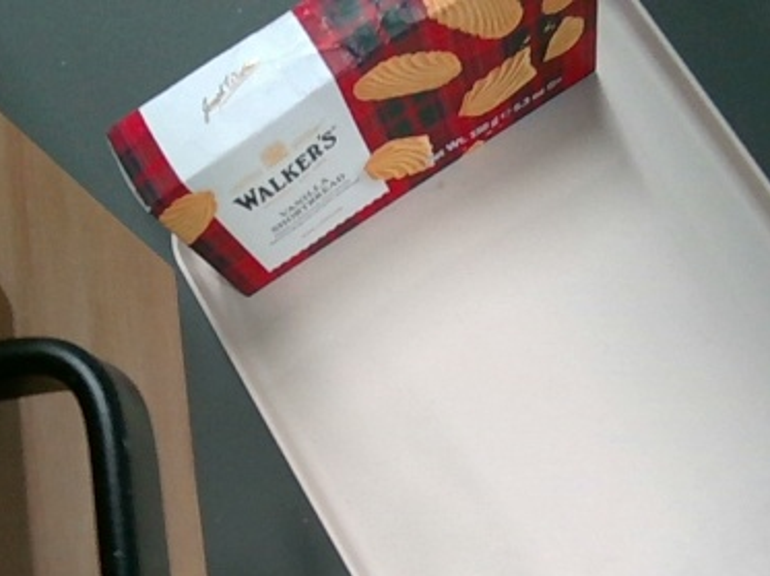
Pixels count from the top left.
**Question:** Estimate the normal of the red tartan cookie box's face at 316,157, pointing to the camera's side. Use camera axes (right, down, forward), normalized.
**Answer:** (0.51, 0.74, -0.45)

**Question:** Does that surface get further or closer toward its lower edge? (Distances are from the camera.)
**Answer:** Further.

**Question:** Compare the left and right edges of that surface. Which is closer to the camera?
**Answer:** Left.

